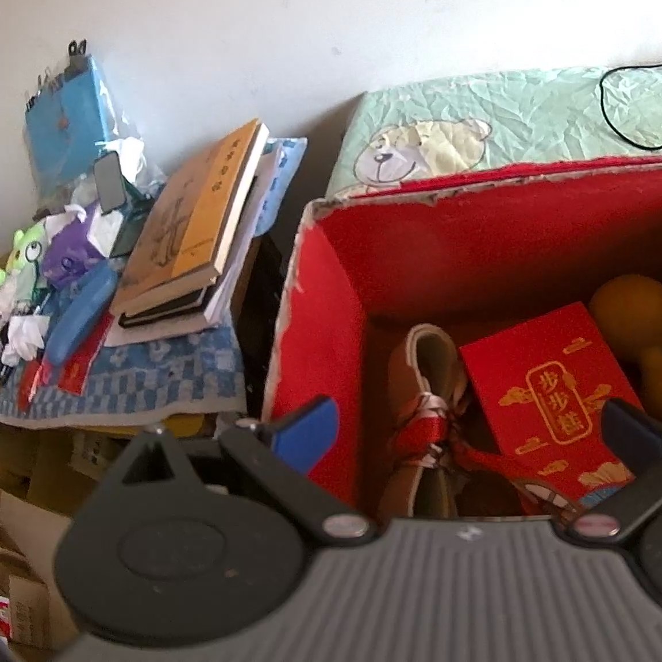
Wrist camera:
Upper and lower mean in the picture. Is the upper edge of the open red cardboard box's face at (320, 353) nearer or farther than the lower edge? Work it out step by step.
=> Normal (right, down, forward): [0.93, -0.09, -0.37]
Result: farther
